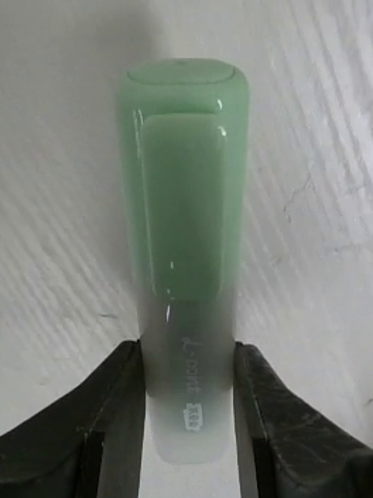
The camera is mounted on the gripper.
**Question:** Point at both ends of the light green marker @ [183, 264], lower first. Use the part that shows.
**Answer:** [188, 462] and [179, 60]

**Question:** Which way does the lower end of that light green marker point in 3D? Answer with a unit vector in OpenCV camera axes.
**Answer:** x=0.01, y=0.77, z=0.63

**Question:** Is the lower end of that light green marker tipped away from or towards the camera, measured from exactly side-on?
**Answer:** away

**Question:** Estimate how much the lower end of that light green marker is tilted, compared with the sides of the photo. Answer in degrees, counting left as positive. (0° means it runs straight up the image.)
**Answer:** -1

